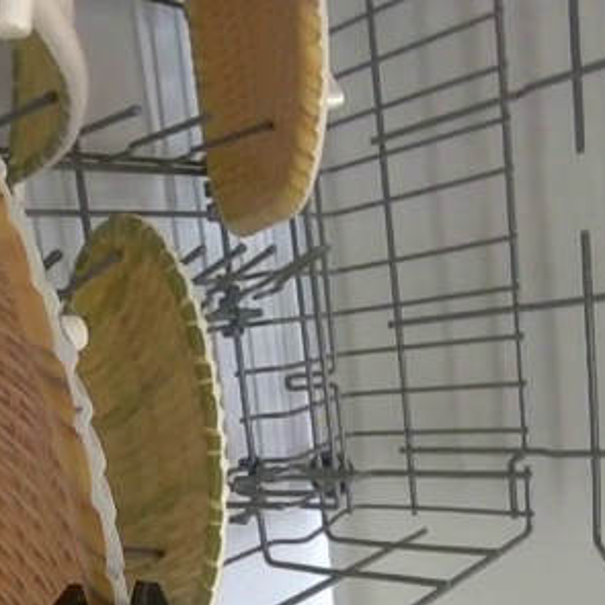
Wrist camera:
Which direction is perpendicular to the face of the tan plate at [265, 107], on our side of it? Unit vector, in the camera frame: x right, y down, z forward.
x=-0.96, y=0.13, z=-0.25
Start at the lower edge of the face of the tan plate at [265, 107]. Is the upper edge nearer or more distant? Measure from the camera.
nearer
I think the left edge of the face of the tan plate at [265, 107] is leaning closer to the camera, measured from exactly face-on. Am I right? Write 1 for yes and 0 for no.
0
